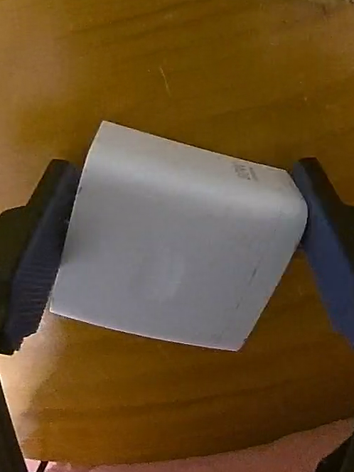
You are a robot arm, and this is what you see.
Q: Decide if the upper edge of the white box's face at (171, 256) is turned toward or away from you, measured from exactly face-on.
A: toward
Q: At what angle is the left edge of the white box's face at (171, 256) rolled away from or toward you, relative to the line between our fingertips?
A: toward by 1°
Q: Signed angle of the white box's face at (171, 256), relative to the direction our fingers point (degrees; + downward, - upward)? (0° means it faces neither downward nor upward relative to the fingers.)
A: -10
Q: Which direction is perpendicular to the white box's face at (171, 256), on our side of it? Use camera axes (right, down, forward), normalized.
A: x=0.03, y=0.48, z=-0.88
